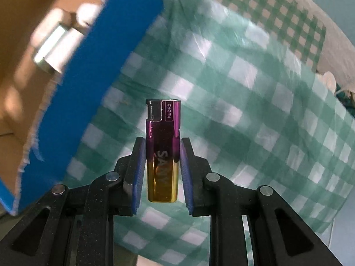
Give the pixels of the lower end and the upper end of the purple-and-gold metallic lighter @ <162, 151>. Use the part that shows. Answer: <162, 202> and <162, 99>
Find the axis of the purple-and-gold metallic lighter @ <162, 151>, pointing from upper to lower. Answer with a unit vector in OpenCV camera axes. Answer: x=-0.01, y=0.99, z=0.17
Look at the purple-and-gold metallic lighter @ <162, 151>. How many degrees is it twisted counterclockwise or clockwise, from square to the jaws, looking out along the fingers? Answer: 0°
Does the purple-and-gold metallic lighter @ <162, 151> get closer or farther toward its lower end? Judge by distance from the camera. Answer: farther
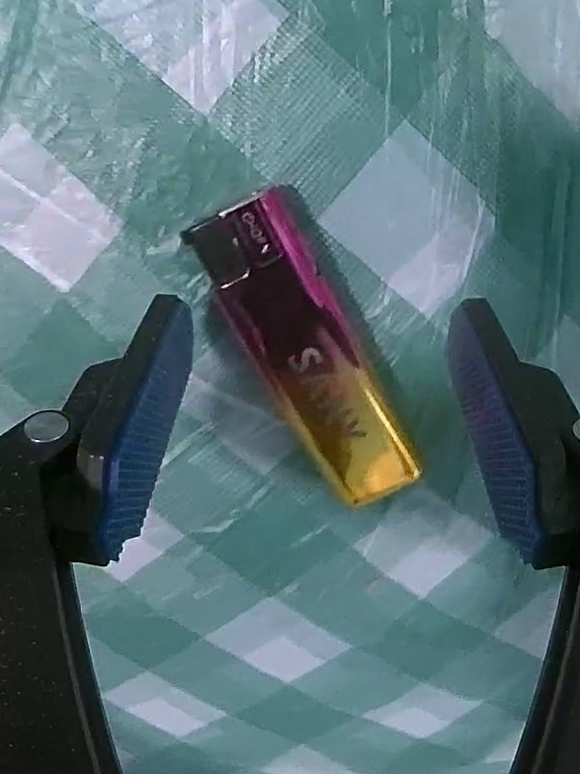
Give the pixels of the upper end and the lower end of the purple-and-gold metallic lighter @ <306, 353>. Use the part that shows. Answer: <231, 206> and <385, 497>
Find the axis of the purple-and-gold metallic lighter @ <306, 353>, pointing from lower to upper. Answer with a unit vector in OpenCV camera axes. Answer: x=-0.44, y=-0.82, z=-0.37
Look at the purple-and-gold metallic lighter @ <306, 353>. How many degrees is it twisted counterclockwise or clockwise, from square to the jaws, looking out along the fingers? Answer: counterclockwise by 26°
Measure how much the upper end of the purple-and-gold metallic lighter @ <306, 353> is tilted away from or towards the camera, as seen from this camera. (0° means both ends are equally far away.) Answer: towards by 22°
